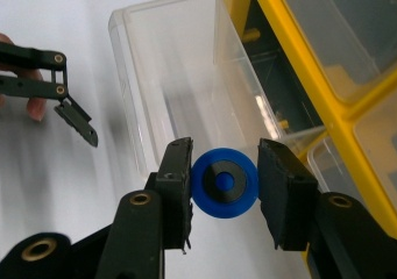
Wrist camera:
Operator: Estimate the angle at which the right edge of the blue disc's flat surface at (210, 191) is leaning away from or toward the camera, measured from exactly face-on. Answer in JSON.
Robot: {"direction": "away", "degrees": 2}
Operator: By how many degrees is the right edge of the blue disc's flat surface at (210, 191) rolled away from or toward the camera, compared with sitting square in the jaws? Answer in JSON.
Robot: {"direction": "none", "degrees": 0}
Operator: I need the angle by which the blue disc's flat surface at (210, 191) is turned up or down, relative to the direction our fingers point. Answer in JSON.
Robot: {"direction": "up", "degrees": 33}
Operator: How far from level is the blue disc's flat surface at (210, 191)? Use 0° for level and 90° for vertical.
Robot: 7°
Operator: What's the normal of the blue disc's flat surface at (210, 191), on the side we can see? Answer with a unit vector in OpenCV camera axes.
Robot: (0.00, -0.27, -0.96)
